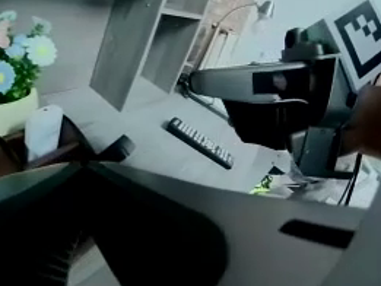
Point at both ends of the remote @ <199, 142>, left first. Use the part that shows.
<166, 121> and <233, 164>

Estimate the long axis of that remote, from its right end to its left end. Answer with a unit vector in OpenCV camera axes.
(-0.83, -0.55, -0.06)

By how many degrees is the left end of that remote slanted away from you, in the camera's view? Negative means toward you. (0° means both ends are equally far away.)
-5

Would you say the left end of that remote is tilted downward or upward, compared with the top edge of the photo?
Upward

